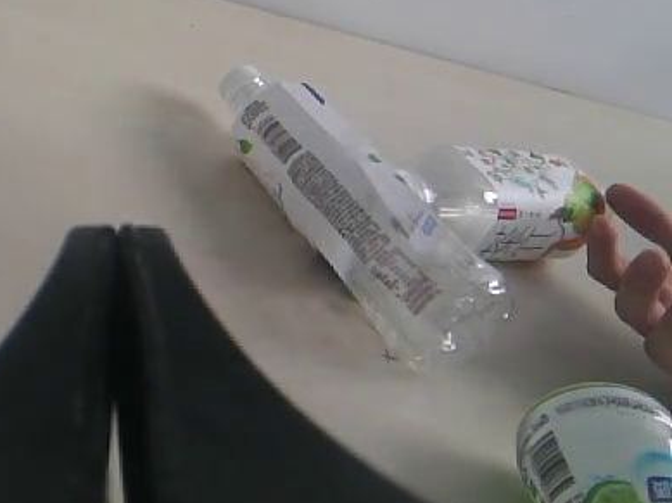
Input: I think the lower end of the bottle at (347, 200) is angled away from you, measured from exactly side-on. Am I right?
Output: No
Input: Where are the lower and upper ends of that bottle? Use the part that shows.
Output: (475, 351) and (234, 67)
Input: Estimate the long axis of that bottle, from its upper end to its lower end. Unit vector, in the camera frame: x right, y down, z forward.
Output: (0.56, 0.72, -0.41)
